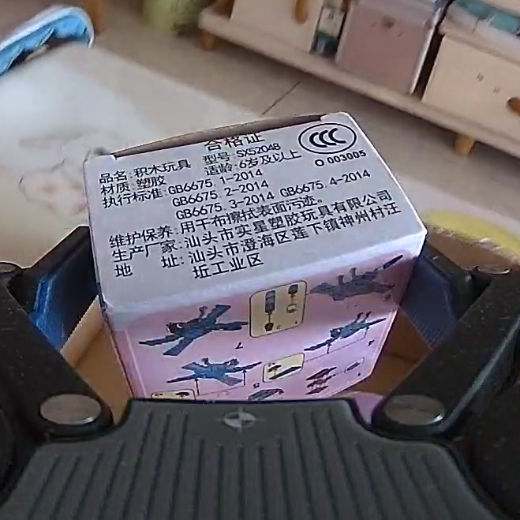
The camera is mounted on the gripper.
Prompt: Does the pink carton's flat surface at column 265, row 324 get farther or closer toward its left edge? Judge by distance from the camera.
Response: Closer

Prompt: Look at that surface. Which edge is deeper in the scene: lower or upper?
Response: The lower edge

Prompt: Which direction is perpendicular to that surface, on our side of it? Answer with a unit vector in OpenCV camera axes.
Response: [0.30, 0.73, -0.62]

